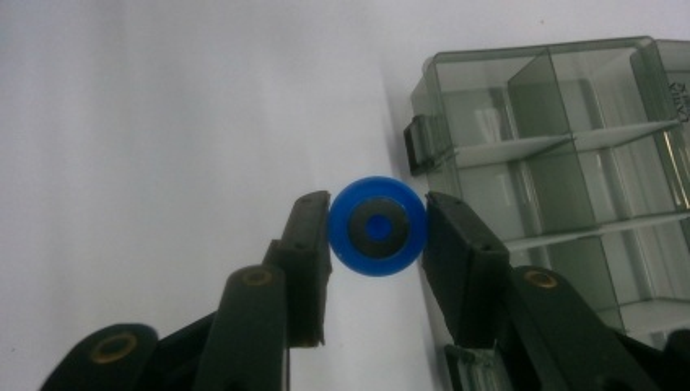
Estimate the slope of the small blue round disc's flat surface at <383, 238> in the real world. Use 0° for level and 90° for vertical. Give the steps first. Normal (right, down, forward): [-0.11, 0.17, -0.98]
Up: [0.13, -0.17, -0.98]
Result: 24°.
